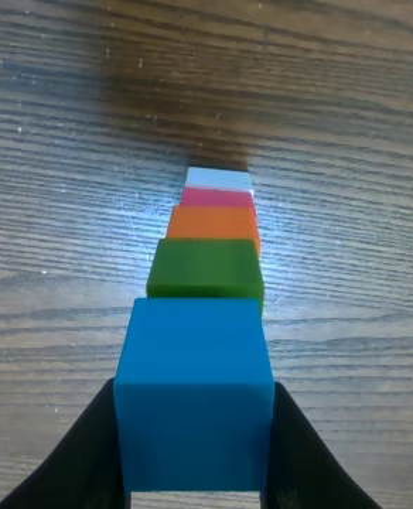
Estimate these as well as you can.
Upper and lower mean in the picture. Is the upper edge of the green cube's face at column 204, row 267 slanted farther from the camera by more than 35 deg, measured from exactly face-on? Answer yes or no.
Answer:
Yes
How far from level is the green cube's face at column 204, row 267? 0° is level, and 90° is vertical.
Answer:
85 deg
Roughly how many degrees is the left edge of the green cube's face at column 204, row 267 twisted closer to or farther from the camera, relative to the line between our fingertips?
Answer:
1 deg farther from the camera
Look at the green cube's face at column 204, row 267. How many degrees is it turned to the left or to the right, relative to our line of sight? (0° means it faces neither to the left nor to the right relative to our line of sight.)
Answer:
1 deg to the right
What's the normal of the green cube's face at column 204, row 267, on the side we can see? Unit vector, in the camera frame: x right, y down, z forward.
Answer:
[0.01, -0.88, -0.48]
